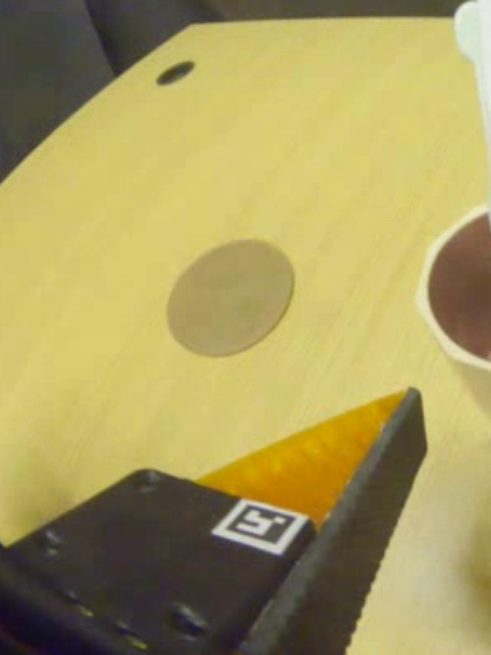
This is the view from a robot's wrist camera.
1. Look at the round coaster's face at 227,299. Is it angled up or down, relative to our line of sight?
up
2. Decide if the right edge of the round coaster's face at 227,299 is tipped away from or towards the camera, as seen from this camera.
towards the camera
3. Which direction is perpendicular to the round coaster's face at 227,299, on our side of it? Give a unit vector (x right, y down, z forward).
(-0.51, -0.45, -0.73)
